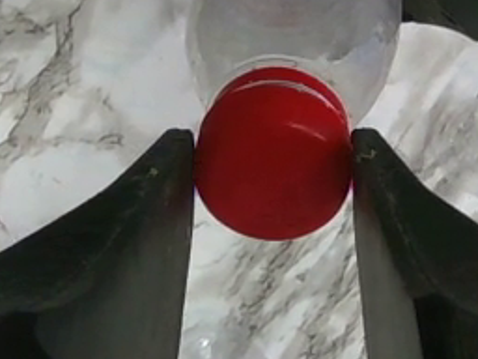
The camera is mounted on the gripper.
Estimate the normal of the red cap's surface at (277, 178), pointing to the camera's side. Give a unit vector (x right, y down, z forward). (-0.04, 0.51, -0.86)
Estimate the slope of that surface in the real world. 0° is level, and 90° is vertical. 27°
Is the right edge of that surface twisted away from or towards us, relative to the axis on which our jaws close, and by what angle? 2° away
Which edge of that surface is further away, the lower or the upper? Lower
